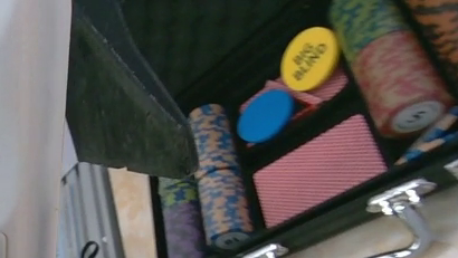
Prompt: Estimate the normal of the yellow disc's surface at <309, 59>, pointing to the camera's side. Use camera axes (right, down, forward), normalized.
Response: (-0.72, -0.09, -0.69)

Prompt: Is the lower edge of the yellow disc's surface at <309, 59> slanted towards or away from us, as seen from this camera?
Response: towards

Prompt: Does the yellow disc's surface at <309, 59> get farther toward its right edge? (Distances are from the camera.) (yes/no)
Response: no

